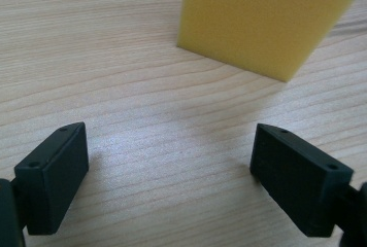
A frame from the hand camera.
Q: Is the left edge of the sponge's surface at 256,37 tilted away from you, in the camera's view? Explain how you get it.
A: Normal (right, down, forward): (-0.34, 0.79, -0.50)
Result: yes
